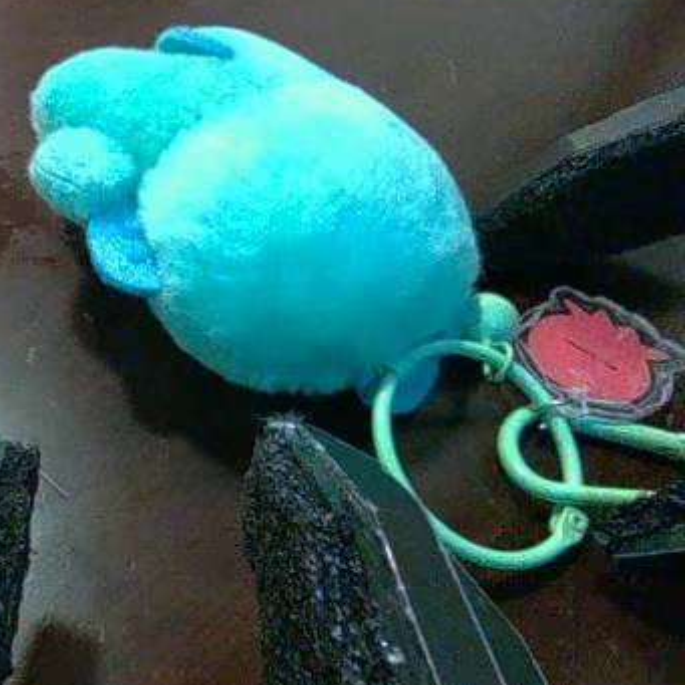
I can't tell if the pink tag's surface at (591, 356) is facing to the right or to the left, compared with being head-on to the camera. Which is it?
to the right

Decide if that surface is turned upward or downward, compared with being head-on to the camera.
upward

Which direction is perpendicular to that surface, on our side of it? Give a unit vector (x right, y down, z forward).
x=0.25, y=-0.60, z=-0.76

